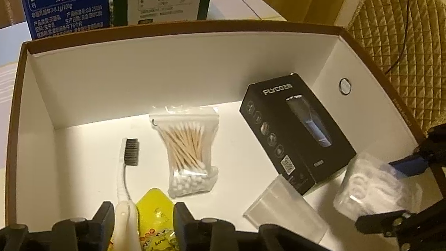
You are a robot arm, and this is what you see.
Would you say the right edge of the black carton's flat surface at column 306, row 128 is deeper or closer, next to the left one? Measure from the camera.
Deeper.
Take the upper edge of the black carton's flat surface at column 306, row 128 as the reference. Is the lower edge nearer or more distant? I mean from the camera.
Nearer.
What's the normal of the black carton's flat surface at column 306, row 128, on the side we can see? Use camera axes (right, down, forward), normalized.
x=0.23, y=-0.58, z=-0.78
